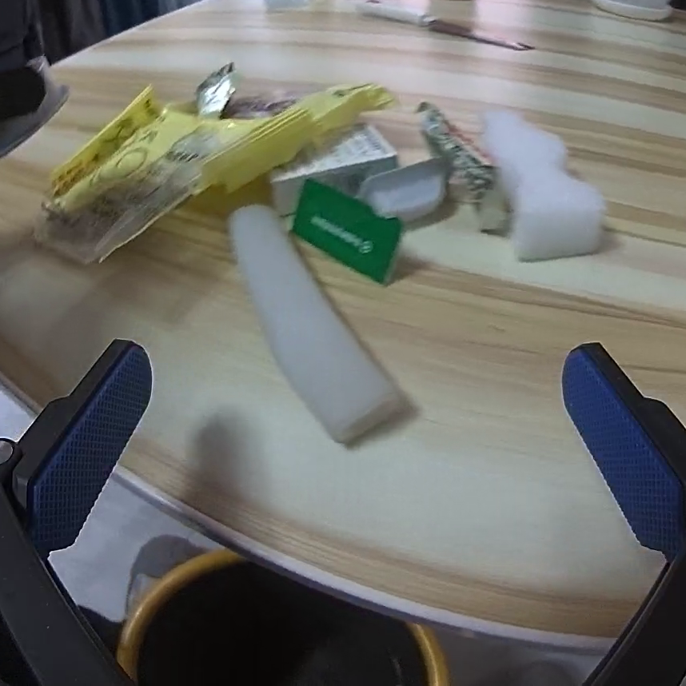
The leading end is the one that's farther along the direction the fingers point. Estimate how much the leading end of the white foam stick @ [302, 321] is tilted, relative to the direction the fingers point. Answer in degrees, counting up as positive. 20
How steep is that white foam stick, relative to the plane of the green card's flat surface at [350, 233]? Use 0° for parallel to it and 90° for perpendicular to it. 17 degrees
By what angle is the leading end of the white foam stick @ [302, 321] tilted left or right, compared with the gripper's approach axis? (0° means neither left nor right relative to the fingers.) left by 29 degrees
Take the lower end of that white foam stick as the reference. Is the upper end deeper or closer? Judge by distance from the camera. deeper
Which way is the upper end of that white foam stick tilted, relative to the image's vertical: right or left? left
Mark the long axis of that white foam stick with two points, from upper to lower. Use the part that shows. [239, 209] and [368, 431]
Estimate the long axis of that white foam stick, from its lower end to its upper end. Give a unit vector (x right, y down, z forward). x=-0.45, y=-0.70, z=0.56
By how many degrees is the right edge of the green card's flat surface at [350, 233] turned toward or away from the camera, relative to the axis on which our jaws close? toward by 36 degrees
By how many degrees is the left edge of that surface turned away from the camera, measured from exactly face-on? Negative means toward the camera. 37
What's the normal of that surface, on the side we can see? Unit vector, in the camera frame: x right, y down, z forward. x=-0.61, y=0.18, z=-0.77
